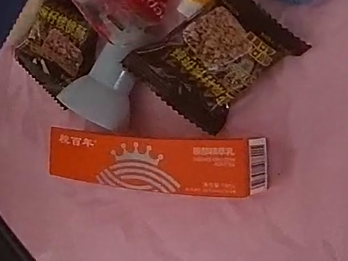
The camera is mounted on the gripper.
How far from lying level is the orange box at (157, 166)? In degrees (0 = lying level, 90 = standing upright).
3°

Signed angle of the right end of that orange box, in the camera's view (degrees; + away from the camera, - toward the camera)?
-32

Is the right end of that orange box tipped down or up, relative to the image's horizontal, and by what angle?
down by 6°

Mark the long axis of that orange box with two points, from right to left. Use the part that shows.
(267, 171) and (49, 148)

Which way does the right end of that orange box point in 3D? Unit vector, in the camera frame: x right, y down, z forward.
(0.88, 0.03, -0.48)

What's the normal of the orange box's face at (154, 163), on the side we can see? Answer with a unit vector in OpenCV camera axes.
(-0.48, 0.02, -0.88)

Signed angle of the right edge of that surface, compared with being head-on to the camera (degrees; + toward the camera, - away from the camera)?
31

